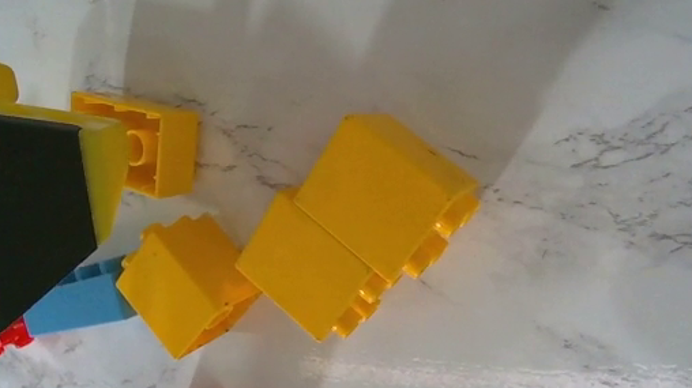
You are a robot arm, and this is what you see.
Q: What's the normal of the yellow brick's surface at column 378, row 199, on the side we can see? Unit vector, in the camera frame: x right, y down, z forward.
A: (-0.43, 0.12, -0.90)
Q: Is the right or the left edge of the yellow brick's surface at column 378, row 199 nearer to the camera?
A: the right edge
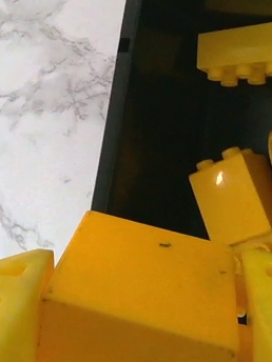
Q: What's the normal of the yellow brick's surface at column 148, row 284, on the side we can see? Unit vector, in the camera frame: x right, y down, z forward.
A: (0.07, -0.84, -0.54)
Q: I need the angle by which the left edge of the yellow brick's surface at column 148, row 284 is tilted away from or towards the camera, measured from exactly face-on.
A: 7° towards the camera
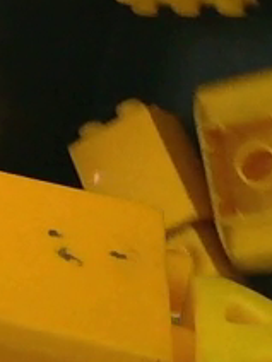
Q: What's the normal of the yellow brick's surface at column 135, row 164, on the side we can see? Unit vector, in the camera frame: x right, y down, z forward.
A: (-0.40, -0.05, -0.92)
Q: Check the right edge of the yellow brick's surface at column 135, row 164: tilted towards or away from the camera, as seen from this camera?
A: towards the camera
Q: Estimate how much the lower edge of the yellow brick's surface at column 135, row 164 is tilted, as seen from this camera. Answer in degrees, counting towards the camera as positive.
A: 4
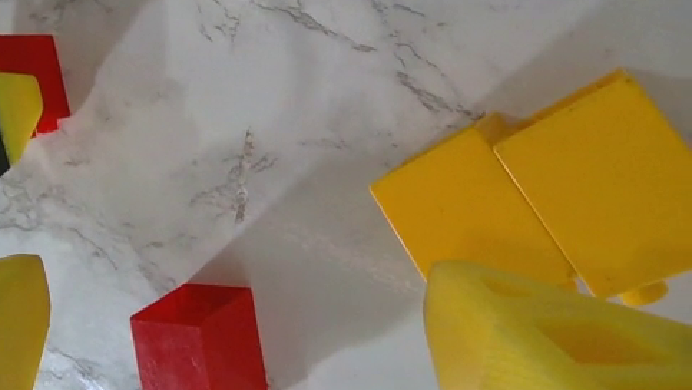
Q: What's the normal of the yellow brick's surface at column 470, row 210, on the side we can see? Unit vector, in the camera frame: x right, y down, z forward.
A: (-0.37, 0.23, -0.90)
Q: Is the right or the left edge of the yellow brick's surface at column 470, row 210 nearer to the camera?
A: the right edge
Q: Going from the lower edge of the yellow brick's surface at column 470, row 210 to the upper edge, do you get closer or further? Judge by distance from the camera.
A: closer
